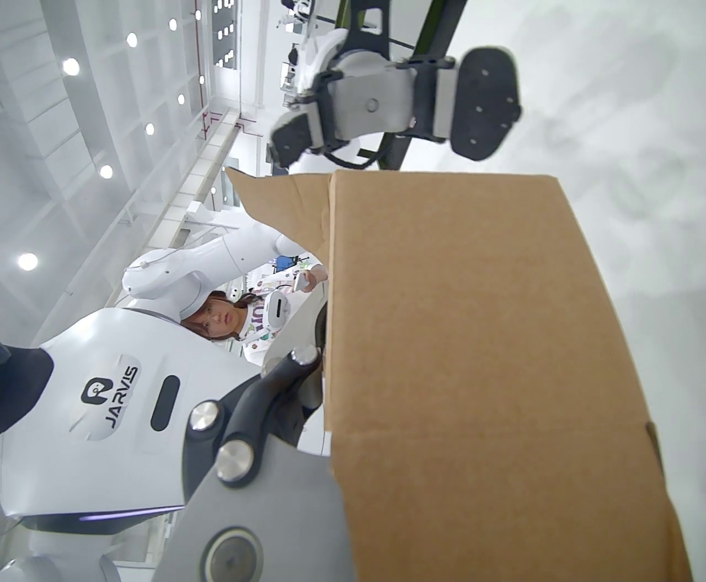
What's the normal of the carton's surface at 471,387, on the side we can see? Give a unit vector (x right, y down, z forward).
[0.04, -0.46, -0.89]
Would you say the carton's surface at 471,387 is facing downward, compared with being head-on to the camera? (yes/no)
no
